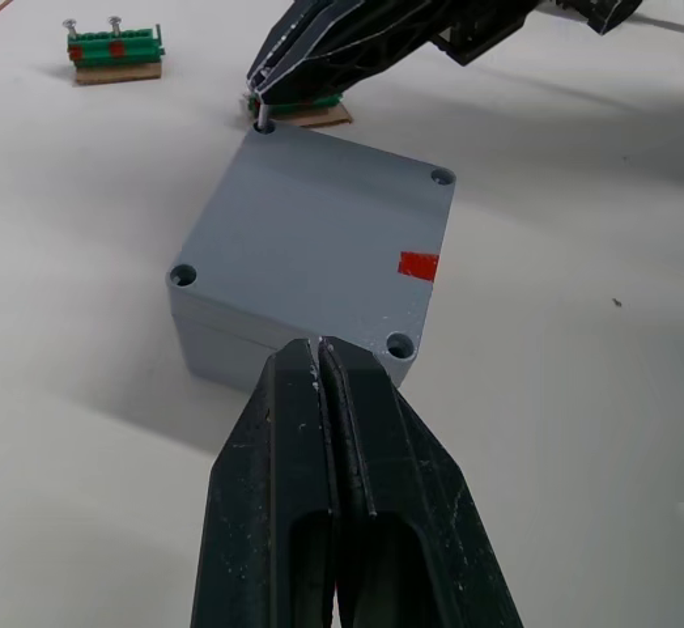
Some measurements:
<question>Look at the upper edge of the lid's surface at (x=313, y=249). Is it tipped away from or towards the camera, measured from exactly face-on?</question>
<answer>away</answer>
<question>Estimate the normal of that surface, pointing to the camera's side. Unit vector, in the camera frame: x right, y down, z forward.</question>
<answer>x=0.17, y=-0.51, z=-0.84</answer>
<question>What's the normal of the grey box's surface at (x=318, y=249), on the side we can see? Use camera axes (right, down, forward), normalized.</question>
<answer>x=0.17, y=-0.51, z=-0.84</answer>
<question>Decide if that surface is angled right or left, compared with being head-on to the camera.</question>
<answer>right</answer>
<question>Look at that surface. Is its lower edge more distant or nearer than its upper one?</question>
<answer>nearer</answer>
